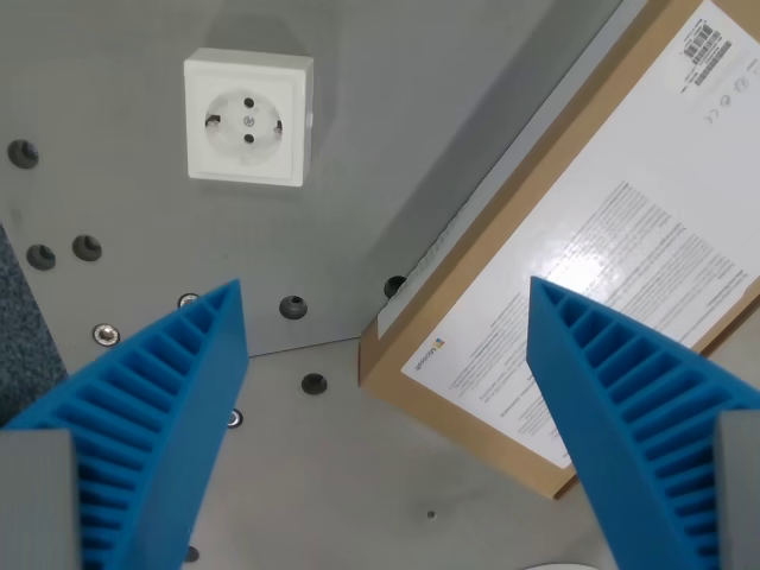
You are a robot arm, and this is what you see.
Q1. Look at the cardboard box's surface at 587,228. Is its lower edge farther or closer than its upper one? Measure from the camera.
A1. farther

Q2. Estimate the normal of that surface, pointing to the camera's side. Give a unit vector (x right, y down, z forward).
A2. [0.00, 0.40, -0.91]

